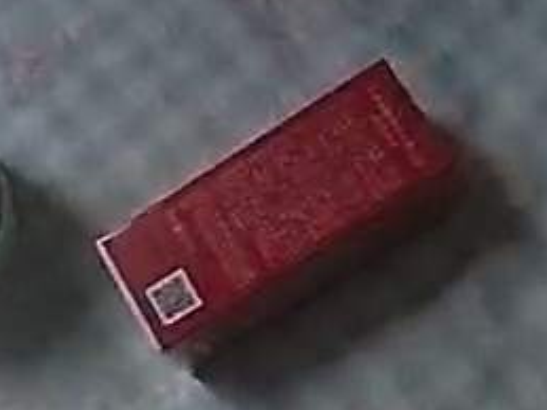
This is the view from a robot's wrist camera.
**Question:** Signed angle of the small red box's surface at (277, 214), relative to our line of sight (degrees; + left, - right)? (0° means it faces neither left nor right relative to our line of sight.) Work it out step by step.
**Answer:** Normal (right, down, forward): [-0.17, -0.26, -0.95]
Result: 10

